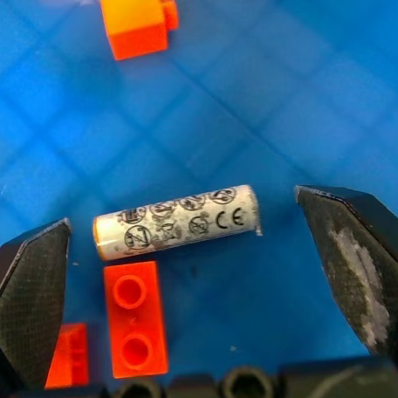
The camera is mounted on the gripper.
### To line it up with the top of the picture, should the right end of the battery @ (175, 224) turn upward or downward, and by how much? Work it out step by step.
Ends: right (258, 205); left (94, 242)
Result: Turn it downward by 13°

